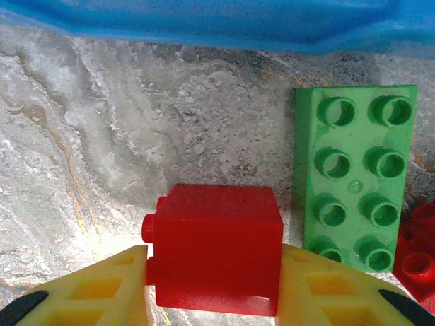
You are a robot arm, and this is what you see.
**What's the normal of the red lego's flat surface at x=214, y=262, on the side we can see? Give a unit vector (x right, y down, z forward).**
x=-0.06, y=0.18, z=-0.98

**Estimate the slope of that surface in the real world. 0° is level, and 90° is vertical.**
4 degrees

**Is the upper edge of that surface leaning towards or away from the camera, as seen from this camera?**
towards

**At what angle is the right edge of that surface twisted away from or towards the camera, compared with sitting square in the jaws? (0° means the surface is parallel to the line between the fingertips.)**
5 degrees towards

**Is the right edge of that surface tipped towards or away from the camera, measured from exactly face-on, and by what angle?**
5 degrees towards

